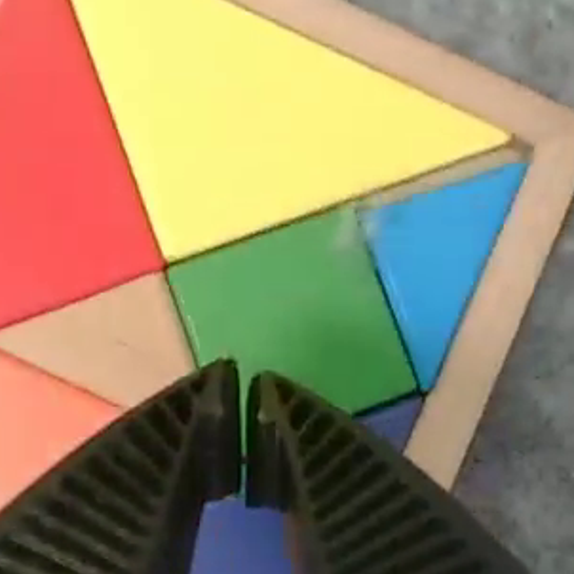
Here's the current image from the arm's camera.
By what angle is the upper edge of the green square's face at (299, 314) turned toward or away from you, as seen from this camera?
4° away from me
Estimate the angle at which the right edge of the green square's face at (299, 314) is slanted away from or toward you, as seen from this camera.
4° away from me
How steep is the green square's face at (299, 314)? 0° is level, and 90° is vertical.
1°
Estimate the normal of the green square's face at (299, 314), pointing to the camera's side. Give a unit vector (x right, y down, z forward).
(0.06, -0.10, -0.99)
